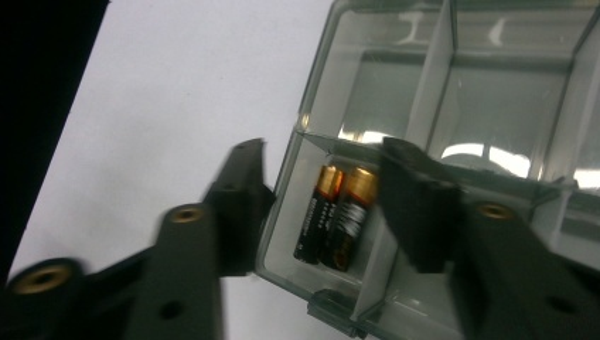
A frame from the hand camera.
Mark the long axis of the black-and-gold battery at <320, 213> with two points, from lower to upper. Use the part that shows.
<304, 261> and <335, 166>
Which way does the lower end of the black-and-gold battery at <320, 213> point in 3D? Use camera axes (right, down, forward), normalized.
x=-0.31, y=0.95, z=-0.03
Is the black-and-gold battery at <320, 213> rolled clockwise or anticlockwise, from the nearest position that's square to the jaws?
Clockwise
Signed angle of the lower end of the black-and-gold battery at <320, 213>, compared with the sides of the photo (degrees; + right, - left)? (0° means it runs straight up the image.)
-18
